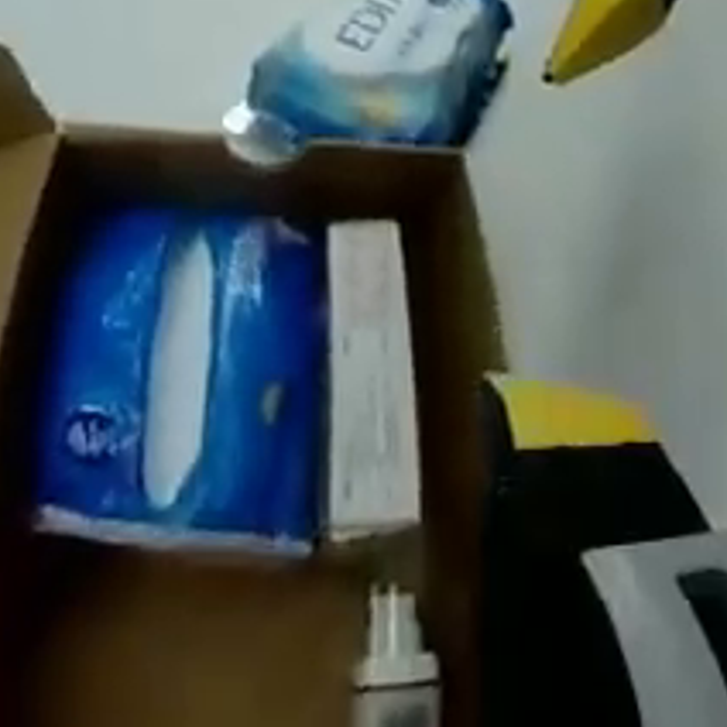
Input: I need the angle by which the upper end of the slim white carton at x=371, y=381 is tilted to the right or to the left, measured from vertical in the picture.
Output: 1 deg left
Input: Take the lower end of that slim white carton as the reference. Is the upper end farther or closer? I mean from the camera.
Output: farther
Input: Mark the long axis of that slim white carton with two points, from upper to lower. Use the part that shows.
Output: x=364, y=223 and x=372, y=539
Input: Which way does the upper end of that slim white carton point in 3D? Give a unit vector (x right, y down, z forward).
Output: x=-0.04, y=-0.90, z=0.43
